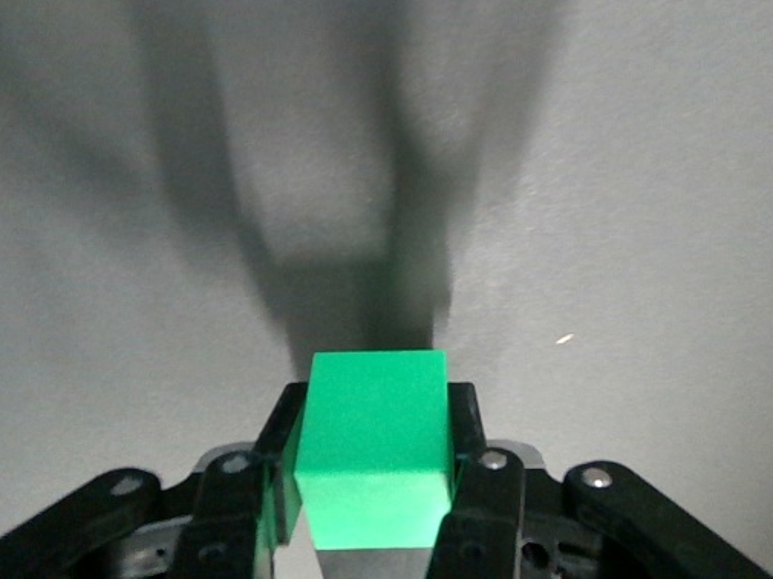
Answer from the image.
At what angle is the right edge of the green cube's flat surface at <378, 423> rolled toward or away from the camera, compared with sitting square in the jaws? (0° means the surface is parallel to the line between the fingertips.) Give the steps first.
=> Normal (right, down, forward): (-0.03, -0.70, -0.71)
Line between the fingertips: (1.00, -0.02, -0.06)
Result: Away by 1°
